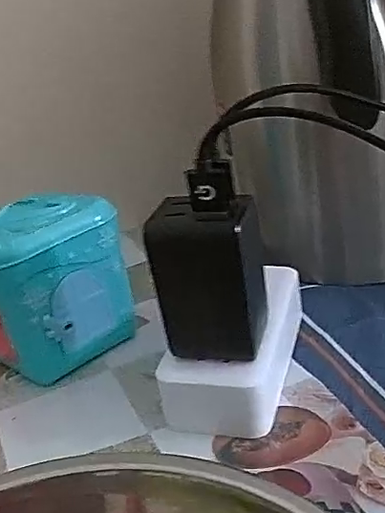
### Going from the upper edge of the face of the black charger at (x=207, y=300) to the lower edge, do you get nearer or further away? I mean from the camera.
further away

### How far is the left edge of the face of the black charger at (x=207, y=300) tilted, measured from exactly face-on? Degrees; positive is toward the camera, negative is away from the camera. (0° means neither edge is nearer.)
-13

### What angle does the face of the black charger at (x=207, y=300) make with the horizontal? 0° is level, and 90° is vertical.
88°

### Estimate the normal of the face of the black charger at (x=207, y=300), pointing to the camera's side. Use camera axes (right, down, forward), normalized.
(-0.20, 0.46, -0.87)

